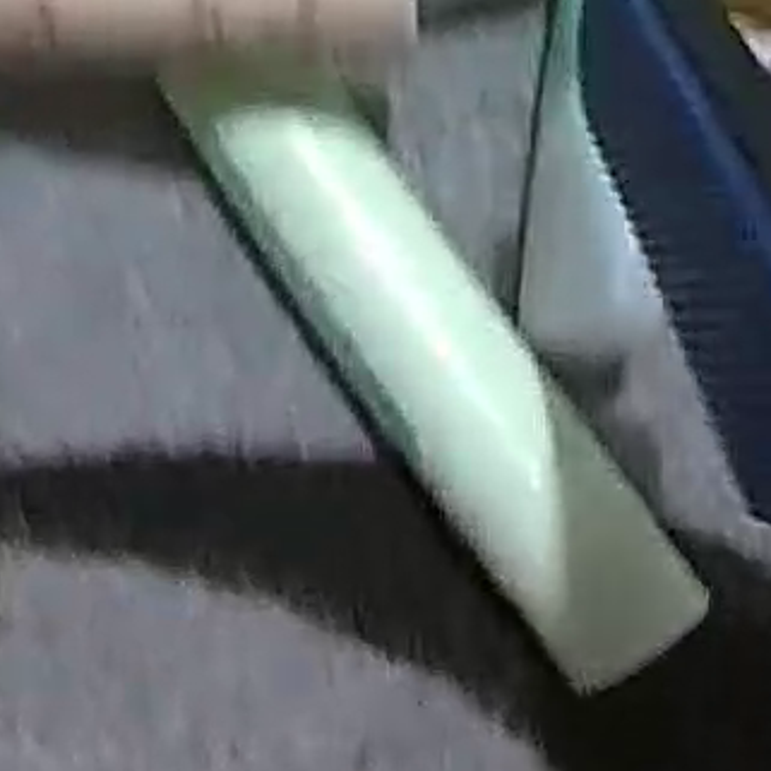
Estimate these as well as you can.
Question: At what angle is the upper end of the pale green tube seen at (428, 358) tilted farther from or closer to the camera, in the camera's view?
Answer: Farther from the camera by 6 deg.

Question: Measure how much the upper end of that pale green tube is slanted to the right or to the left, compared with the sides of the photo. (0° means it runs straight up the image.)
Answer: To the left by 35 deg.

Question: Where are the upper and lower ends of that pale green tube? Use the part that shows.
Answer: (212, 44) and (650, 660)

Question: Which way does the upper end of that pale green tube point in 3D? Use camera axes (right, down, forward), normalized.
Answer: [-0.55, -0.83, 0.09]

